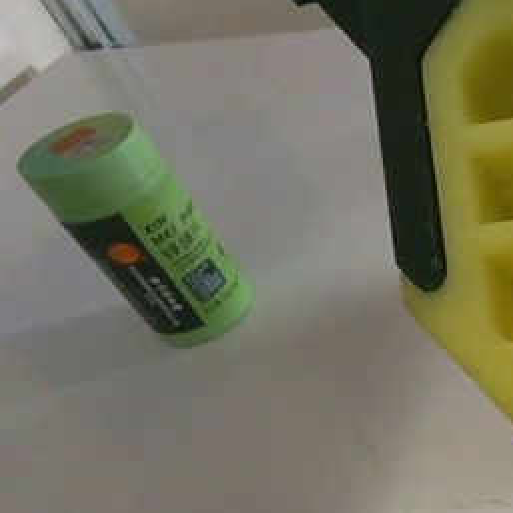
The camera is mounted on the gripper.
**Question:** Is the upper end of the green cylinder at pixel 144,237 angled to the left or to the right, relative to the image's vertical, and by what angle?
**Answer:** 37 degrees left.

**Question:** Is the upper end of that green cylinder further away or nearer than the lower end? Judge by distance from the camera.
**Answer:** Nearer.

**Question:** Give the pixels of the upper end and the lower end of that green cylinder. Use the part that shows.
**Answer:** 61,127 and 218,336

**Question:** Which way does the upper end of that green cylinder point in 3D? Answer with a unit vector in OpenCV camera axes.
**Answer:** [-0.43, -0.74, -0.51]

